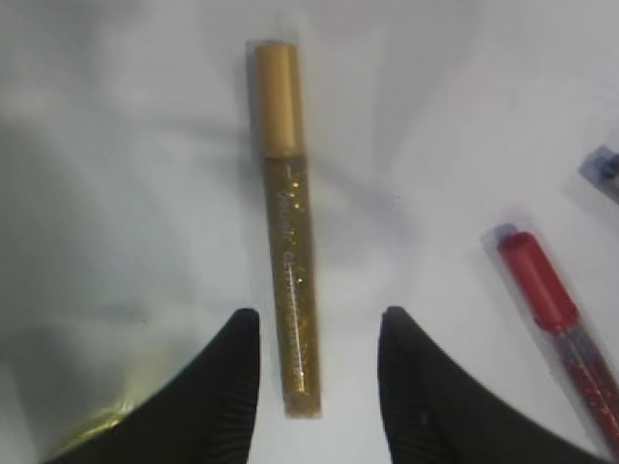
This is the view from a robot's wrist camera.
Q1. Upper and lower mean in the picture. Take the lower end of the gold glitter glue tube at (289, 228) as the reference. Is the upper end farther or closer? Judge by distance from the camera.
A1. closer

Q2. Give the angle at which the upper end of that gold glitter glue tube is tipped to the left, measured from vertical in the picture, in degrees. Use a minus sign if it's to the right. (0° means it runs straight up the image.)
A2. 4

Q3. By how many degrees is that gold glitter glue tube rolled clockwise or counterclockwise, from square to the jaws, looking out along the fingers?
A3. counterclockwise by 4 deg

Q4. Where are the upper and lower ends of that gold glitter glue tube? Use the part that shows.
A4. (276, 42) and (302, 418)

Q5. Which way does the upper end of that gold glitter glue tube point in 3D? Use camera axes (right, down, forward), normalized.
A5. x=-0.05, y=-0.94, z=-0.32

